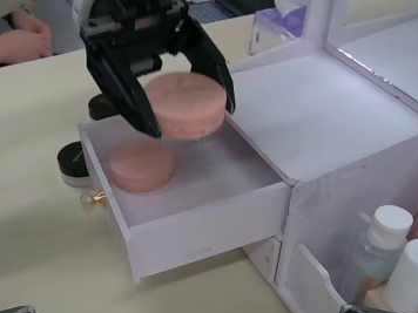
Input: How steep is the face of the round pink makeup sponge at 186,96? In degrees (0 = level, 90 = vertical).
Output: 4 degrees
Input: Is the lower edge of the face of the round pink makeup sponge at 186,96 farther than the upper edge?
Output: Nope
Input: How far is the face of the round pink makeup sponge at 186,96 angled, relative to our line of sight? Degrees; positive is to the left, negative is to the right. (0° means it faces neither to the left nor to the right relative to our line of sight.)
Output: -1
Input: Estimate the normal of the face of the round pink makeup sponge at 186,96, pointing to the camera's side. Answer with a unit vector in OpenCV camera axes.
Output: x=0.05, y=-0.78, z=-0.63
